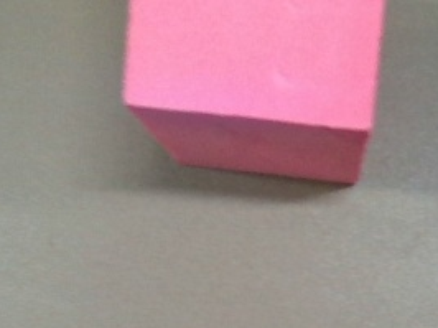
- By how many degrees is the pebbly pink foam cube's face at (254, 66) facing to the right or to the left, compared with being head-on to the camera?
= 6 degrees left.
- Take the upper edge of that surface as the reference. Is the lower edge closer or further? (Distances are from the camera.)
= Closer.
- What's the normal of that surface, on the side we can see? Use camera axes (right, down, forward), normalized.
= [-0.15, -0.18, -0.97]
